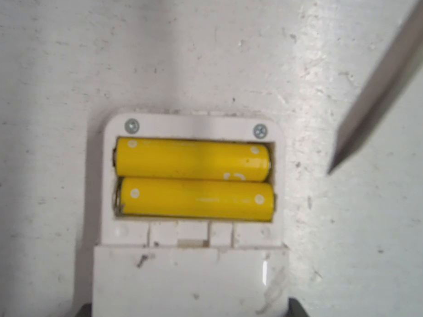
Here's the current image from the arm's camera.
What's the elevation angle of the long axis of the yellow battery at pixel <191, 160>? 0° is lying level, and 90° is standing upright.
2 deg.
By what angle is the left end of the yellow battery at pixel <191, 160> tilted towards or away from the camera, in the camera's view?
4 deg towards the camera.
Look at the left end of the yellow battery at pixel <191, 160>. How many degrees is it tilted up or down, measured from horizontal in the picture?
3 deg up.
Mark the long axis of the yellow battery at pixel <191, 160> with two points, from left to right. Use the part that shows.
<115, 156> and <270, 163>
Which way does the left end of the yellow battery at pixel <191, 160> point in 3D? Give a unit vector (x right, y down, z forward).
[-0.99, -0.03, -0.14]
